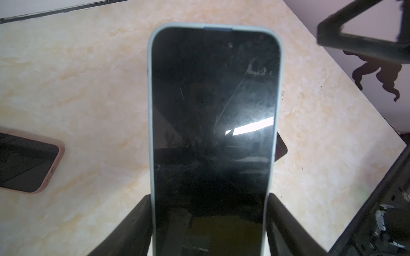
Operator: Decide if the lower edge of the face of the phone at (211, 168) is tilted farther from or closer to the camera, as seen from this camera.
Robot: Farther from the camera
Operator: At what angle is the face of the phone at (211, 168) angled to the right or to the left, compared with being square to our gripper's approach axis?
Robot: 1 deg to the right
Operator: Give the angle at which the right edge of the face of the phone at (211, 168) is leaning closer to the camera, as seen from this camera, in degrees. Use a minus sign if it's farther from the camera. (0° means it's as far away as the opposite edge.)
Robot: -3
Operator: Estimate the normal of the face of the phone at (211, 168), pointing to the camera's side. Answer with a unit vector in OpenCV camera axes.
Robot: (0.01, 0.16, -0.99)
